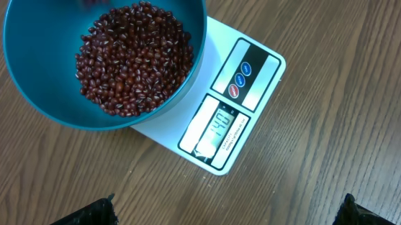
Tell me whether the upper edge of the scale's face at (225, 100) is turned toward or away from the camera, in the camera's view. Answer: away from the camera
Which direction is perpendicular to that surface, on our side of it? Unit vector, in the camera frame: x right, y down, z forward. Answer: [-0.13, -0.14, -0.98]
